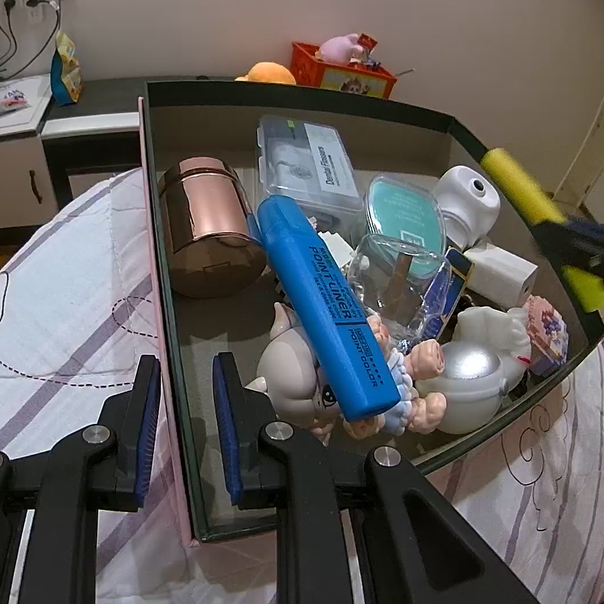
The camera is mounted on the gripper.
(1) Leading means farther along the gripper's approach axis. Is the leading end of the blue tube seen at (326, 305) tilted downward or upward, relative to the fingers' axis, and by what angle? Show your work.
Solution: Ends: upper (267, 198); lower (377, 415)
Axis, lower to upper (right, down, forward): x=-0.37, y=-0.77, z=0.52
Fingers: x=-0.33, y=-0.34, z=0.88
Result: 31 degrees up
